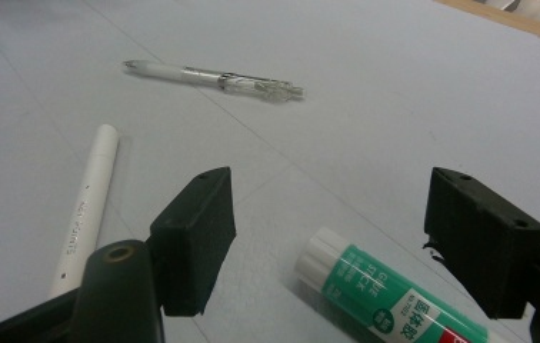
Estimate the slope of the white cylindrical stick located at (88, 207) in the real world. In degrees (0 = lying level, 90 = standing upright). 0°
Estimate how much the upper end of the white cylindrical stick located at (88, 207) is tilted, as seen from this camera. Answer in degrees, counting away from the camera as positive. 37
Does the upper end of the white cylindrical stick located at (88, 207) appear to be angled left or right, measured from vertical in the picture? right
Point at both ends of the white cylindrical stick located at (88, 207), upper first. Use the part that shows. (110, 125) and (64, 298)
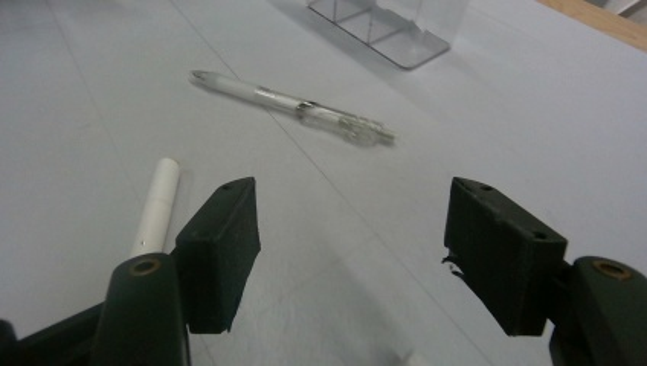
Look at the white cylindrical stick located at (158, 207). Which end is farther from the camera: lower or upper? upper
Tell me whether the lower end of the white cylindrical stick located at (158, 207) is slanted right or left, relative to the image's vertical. left
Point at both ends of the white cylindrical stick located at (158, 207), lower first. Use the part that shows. (145, 258) and (171, 159)
